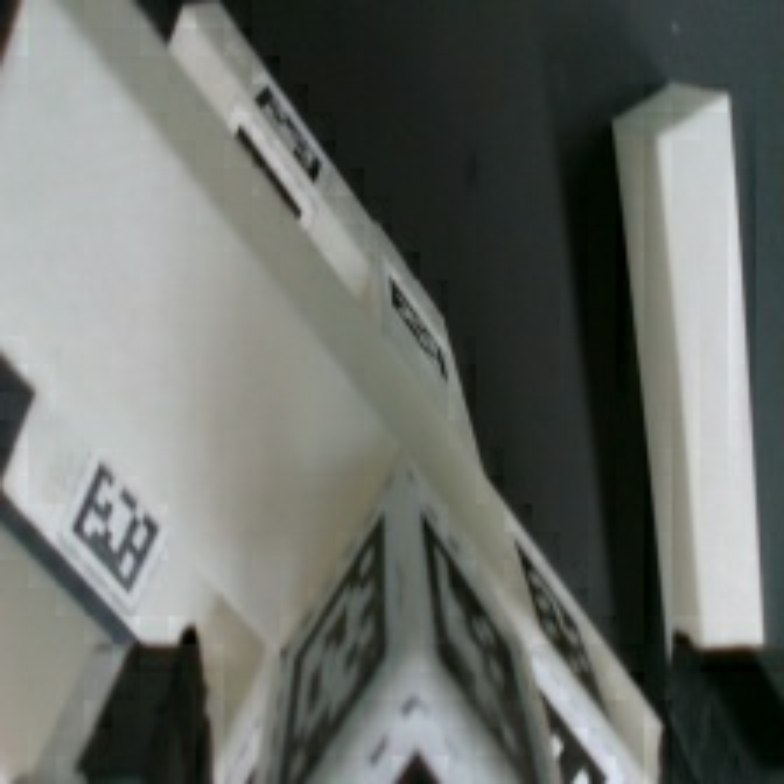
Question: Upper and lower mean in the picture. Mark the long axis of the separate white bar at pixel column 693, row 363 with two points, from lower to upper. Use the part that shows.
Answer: column 714, row 646 and column 672, row 86

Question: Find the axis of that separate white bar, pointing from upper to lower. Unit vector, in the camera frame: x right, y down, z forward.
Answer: (0.30, 0.90, 0.33)

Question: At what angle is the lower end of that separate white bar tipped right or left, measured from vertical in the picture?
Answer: 4 degrees right

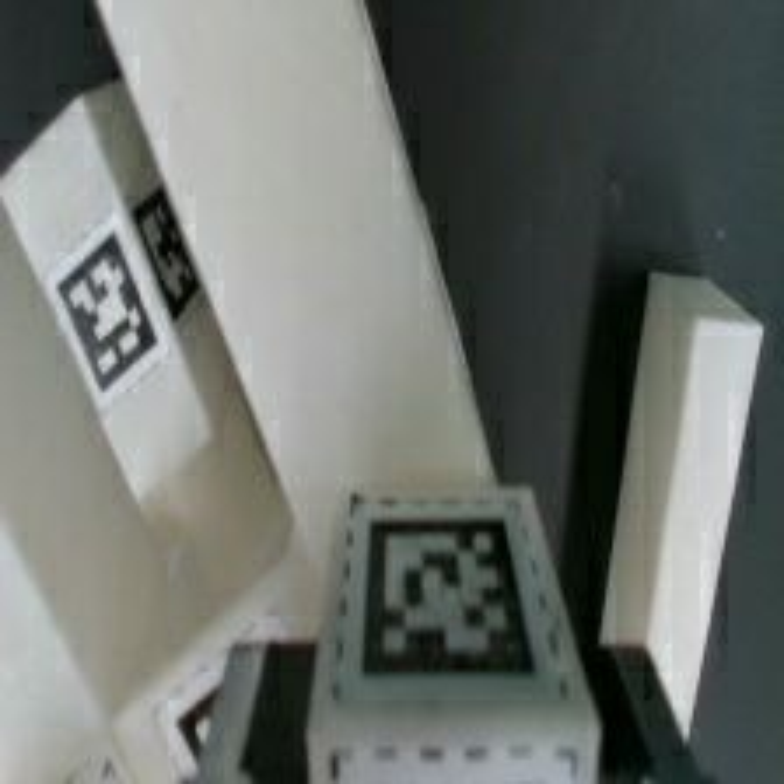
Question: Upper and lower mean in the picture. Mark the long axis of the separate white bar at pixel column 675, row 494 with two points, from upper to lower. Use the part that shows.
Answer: column 711, row 282 and column 640, row 704

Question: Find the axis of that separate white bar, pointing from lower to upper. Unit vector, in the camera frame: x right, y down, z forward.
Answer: (0.09, -0.93, -0.36)

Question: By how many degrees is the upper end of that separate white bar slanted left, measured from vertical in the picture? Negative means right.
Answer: -10

